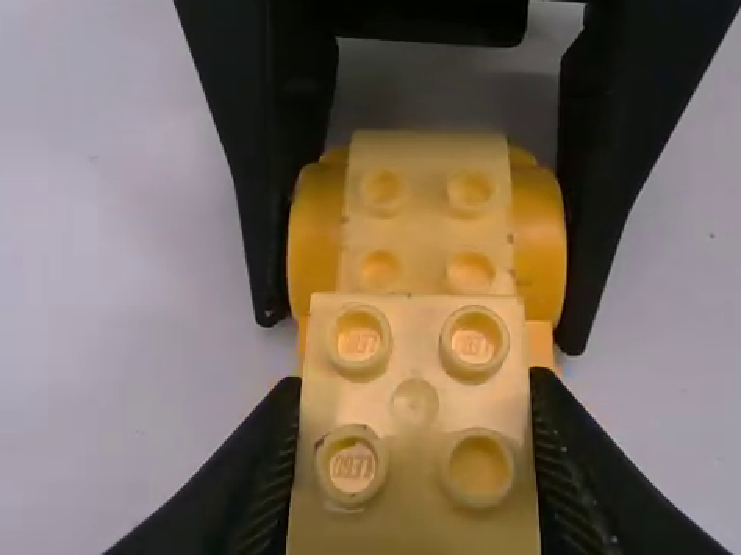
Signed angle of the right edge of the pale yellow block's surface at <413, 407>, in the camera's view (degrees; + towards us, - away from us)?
1
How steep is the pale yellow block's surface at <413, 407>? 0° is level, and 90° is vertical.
2°
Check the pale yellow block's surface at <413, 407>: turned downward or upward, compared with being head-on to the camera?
upward
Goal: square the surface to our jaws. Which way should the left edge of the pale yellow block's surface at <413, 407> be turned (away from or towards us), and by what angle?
turn it towards us by 1°
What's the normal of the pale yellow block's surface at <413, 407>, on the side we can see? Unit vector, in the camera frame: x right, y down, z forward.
[-0.08, -0.34, -0.94]
